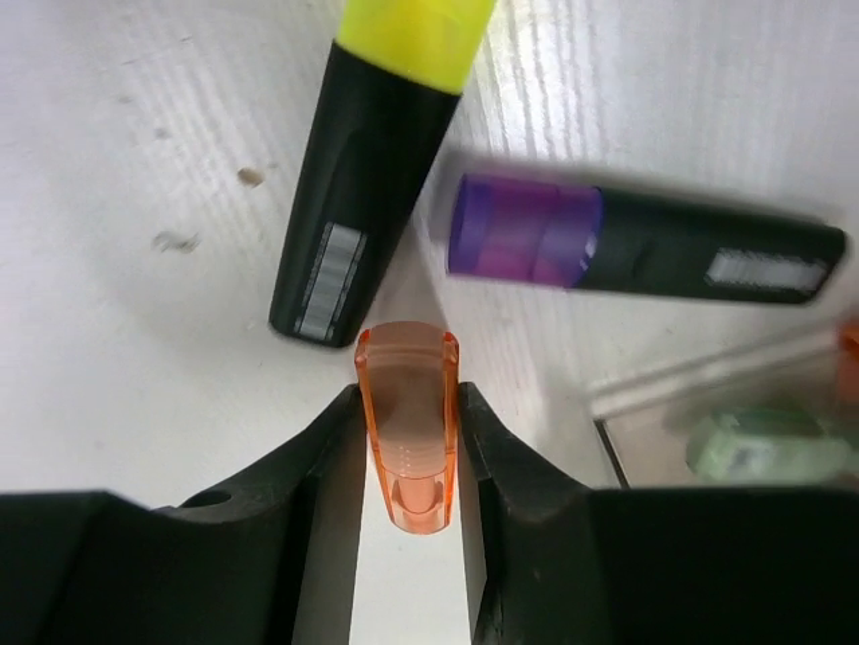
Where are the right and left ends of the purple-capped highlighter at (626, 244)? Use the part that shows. (840, 271) and (451, 222)
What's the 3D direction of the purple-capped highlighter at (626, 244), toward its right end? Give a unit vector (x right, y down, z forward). [0.98, 0.09, 0.17]
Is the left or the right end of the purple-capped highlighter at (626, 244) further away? Right.
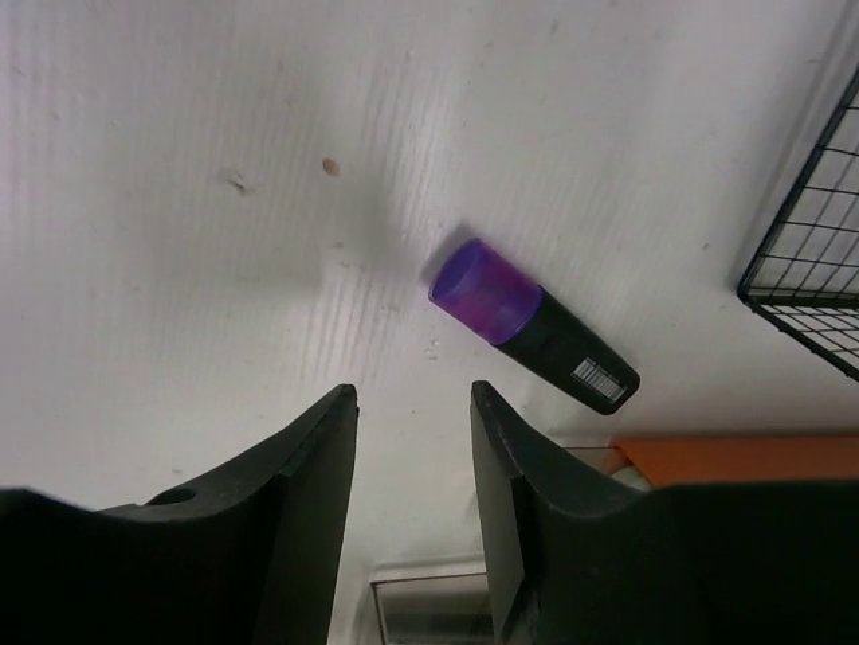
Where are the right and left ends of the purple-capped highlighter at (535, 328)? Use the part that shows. (627, 400) and (447, 260)
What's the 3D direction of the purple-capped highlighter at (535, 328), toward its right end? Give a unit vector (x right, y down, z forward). [0.71, 0.48, 0.51]
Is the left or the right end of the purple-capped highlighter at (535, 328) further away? Right.
